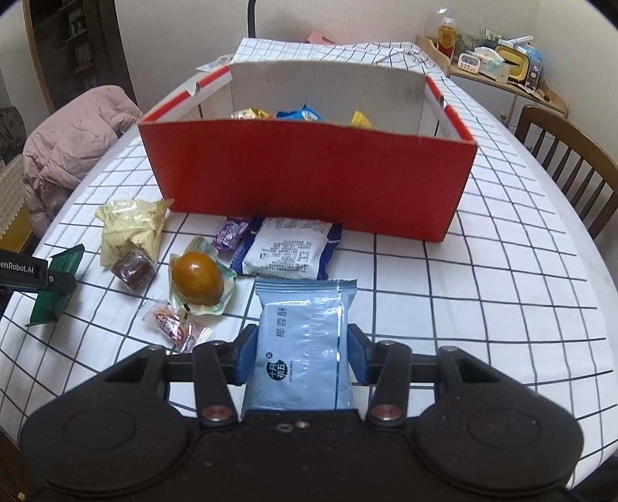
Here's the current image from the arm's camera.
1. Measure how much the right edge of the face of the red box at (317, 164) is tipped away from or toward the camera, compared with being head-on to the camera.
toward the camera by 11°
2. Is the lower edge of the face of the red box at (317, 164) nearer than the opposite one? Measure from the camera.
no
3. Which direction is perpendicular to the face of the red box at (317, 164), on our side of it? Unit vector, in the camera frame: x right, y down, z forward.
x=-0.18, y=0.79, z=-0.58
